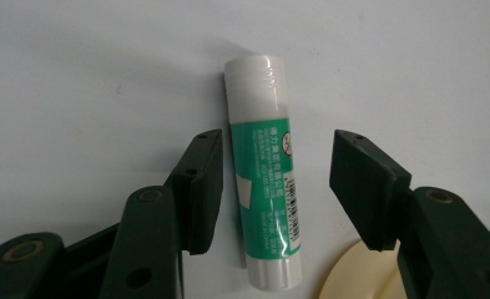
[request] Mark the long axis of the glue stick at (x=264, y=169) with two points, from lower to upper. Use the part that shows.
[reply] (x=279, y=290) and (x=249, y=56)
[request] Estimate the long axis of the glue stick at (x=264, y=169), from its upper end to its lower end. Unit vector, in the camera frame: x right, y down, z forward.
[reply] x=0.13, y=0.99, z=0.04
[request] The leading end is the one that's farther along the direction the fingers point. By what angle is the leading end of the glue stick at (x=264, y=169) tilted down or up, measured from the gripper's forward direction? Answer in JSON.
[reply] {"direction": "up", "degrees": 75}
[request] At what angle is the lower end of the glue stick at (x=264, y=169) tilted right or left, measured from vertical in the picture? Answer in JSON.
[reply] {"direction": "right", "degrees": 7}
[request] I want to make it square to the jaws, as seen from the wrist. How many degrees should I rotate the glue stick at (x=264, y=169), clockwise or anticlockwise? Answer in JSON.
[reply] {"turn": "clockwise", "degrees": 8}
